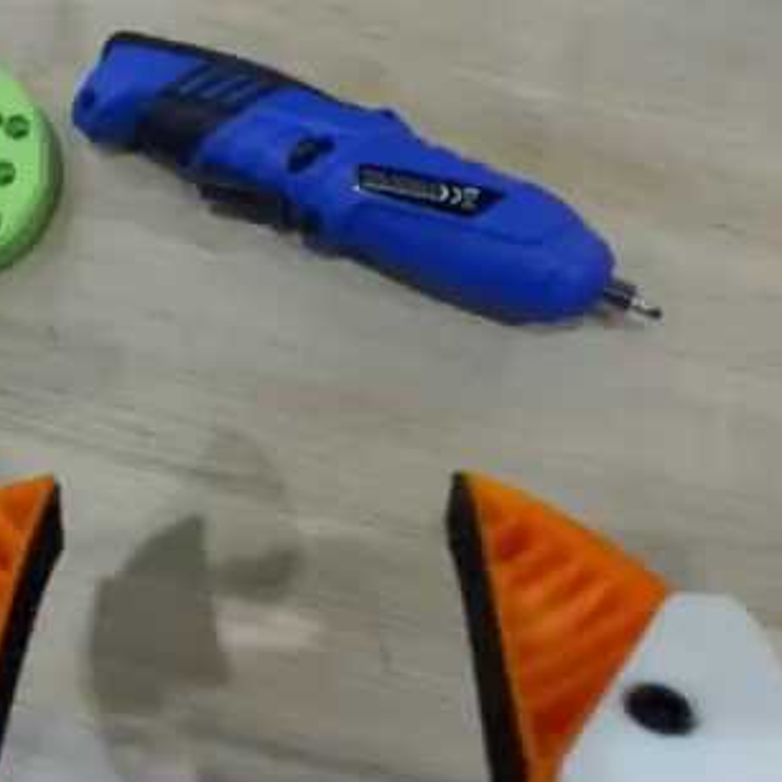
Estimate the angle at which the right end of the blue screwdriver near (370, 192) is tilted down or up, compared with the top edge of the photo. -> Down by 23°
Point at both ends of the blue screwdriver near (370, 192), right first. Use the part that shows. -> (660, 317) and (85, 69)
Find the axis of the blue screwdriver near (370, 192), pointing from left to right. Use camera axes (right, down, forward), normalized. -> [0.91, 0.42, 0.01]
